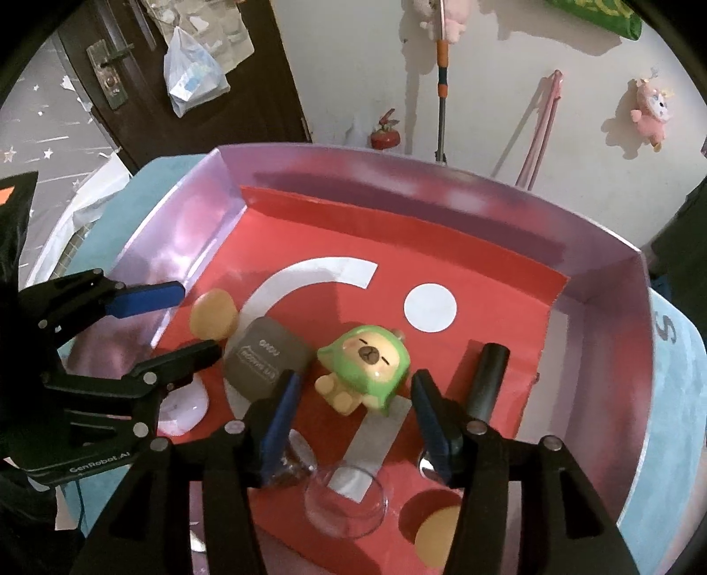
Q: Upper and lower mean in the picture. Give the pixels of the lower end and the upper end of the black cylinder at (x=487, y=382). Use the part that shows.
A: (x=475, y=420) and (x=497, y=343)
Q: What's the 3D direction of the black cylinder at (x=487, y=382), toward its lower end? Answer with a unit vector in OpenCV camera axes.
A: [-0.41, 0.81, -0.42]
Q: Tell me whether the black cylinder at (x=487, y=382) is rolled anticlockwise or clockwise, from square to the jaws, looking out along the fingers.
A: clockwise
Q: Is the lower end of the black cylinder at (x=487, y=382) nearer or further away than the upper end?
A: nearer
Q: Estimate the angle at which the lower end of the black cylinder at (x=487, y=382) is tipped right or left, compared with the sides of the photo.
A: left by 16°
